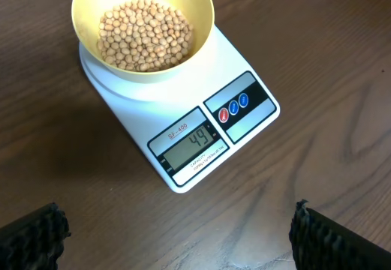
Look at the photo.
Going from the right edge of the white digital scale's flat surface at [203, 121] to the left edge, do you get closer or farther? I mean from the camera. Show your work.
Normal (right, down, forward): x=0.26, y=-0.16, z=-0.95
Result: closer
